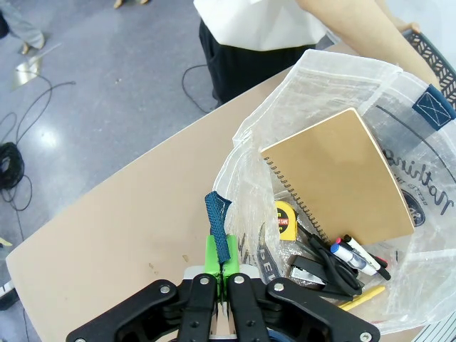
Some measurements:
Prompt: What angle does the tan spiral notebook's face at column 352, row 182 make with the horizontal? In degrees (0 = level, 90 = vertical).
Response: 56 degrees.

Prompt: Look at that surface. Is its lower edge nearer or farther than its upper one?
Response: Farther.

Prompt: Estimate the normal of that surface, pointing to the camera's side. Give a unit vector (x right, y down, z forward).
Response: x=-0.45, y=0.55, z=-0.70

